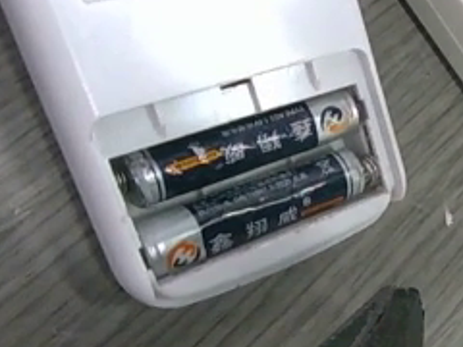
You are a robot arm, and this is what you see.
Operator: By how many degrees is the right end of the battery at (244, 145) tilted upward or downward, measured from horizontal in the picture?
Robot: up by 19 degrees
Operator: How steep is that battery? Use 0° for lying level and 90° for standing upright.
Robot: 1 degree
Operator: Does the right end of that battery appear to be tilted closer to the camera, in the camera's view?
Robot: no
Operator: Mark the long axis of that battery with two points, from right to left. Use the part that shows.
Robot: (358, 106) and (119, 188)
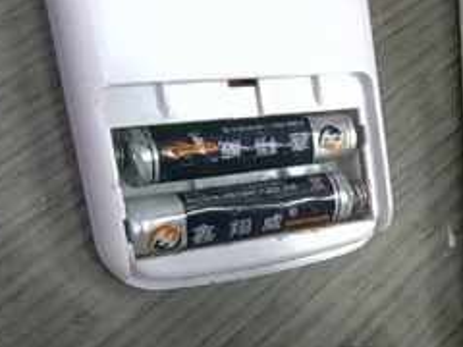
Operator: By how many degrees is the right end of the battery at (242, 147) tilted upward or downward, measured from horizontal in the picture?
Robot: up by 7 degrees
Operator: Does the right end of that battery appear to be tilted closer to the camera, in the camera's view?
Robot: no
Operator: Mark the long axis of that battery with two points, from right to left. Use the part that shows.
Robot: (358, 133) and (117, 161)
